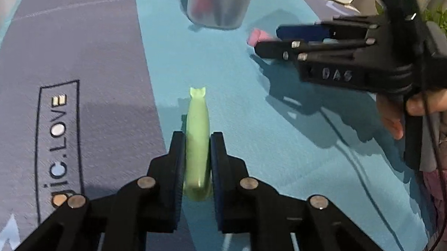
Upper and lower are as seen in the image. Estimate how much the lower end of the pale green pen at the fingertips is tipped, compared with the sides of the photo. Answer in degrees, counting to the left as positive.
0
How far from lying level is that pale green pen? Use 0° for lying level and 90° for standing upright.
6 deg
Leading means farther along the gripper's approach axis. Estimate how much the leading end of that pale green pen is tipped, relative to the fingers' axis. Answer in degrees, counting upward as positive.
32
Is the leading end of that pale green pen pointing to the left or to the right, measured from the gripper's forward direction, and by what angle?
0 deg
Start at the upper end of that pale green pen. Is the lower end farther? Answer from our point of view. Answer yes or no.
no
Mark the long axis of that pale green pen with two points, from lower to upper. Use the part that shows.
<196, 201> and <197, 87>
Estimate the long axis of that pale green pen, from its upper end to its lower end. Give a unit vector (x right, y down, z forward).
[0.06, 0.85, -0.53]
